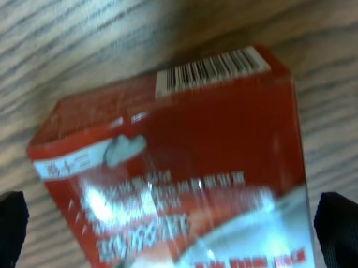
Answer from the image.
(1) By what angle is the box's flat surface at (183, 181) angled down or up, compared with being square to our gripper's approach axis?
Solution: 3 degrees up
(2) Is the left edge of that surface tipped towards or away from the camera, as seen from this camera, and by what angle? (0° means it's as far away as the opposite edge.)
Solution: 3 degrees towards the camera
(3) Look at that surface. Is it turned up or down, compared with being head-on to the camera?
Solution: down
